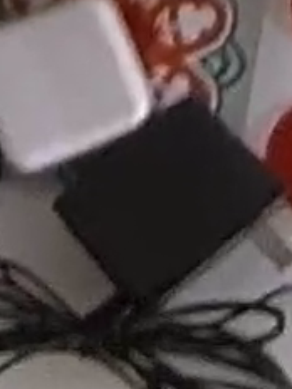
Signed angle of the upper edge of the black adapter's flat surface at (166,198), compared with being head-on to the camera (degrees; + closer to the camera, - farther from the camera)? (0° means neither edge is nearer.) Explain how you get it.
Normal (right, down, forward): [-0.12, -0.19, -0.97]
Result: -10

